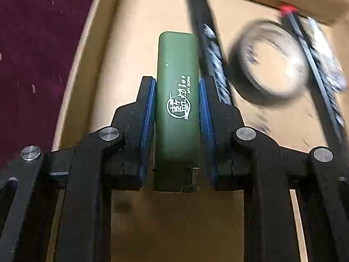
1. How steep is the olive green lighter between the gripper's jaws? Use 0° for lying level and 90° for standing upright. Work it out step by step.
Ends: upper 179,31; lower 176,191
Axis, lower to upper (right, down, forward): [0.02, -0.99, 0.14]
Up: [0.27, -0.10, -0.96]
Result: 2°
